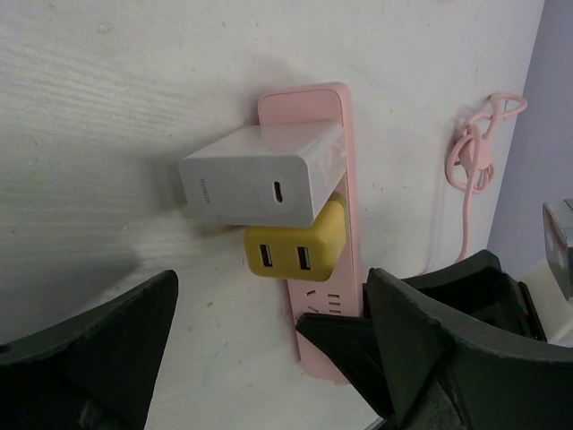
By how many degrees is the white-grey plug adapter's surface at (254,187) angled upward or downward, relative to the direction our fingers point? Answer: upward by 21°
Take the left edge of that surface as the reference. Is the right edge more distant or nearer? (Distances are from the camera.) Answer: nearer
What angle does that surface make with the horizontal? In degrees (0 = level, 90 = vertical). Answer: 65°
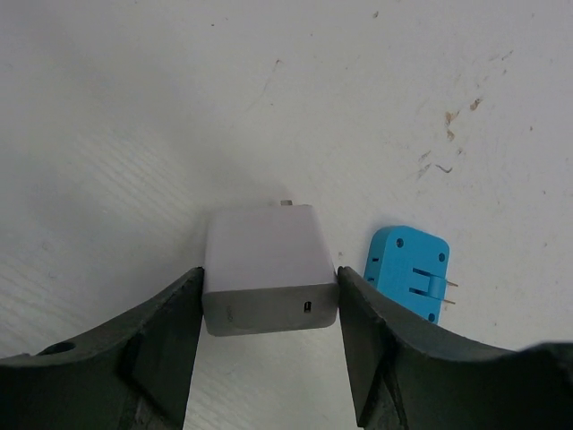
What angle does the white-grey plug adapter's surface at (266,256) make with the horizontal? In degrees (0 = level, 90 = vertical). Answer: 50°
